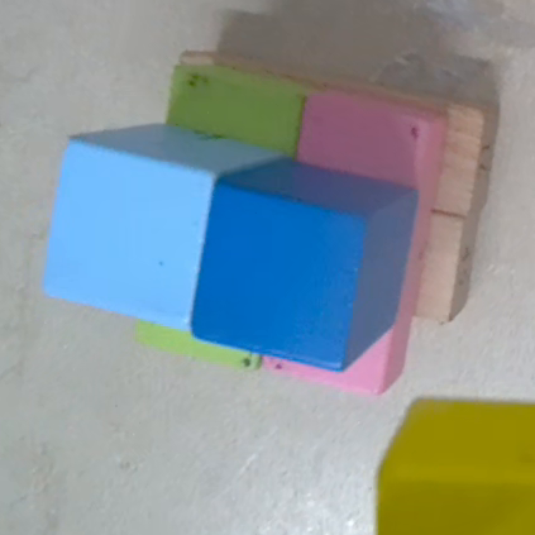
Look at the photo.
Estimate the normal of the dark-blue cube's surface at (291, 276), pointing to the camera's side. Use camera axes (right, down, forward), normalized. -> (-0.47, 0.20, -0.86)
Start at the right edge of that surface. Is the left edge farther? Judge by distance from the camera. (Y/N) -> Y
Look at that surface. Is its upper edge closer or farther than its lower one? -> closer
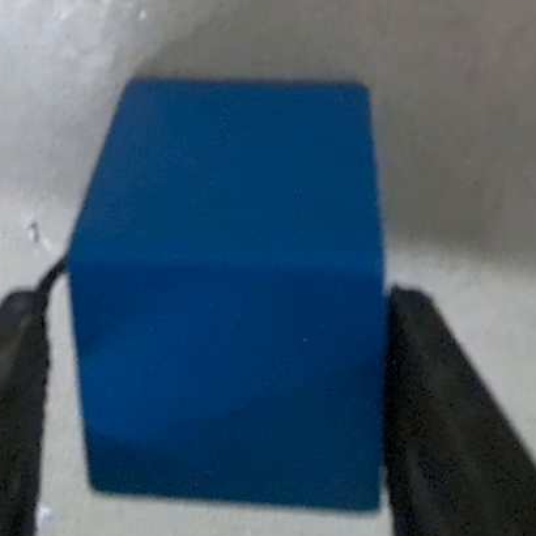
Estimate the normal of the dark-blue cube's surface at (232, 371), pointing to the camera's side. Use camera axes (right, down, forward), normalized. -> (-0.05, 0.62, -0.79)
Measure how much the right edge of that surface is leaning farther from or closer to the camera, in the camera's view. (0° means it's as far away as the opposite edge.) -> 7 degrees closer to the camera
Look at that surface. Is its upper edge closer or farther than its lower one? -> closer
